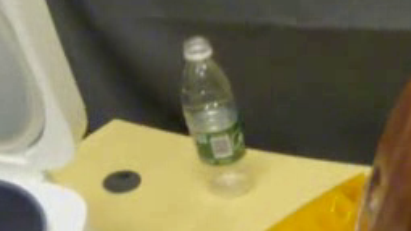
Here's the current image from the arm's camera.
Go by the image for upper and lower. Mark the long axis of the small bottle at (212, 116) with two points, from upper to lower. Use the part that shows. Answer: (194, 37) and (236, 195)
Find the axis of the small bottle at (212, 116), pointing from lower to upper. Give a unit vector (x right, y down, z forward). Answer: x=-0.20, y=-0.92, z=-0.34
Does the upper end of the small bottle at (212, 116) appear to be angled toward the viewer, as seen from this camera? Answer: yes
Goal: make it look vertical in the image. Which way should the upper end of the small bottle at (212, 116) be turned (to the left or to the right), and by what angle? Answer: turn it right by 15 degrees
